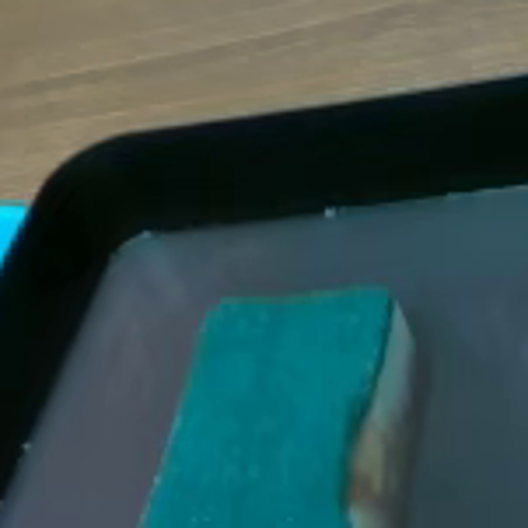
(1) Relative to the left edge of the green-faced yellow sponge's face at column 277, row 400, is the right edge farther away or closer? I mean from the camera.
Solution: Closer
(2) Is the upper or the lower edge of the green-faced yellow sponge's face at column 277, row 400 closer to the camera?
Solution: Lower
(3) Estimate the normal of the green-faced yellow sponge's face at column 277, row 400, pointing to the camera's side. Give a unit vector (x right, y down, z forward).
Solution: x=-0.28, y=-0.76, z=-0.59
